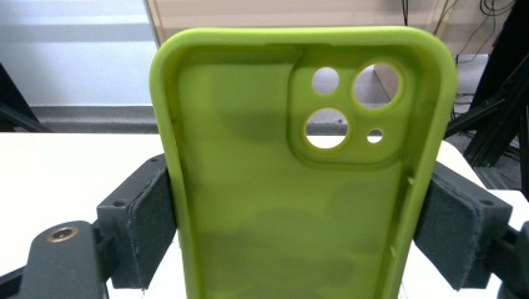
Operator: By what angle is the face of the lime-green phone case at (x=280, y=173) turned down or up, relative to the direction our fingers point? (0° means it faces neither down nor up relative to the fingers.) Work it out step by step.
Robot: Normal (right, down, forward): [-0.04, 0.36, -0.93]
Fingers: [-0.01, -0.30, 0.96]
Result: 4 degrees down
